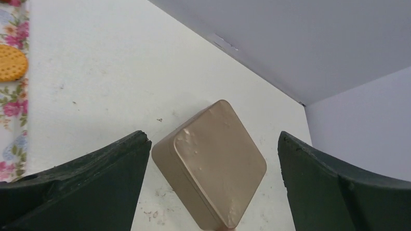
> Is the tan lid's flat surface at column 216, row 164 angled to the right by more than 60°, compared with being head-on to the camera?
No
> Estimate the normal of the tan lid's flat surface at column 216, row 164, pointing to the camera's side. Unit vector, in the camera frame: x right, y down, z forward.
(0.65, -0.35, -0.67)
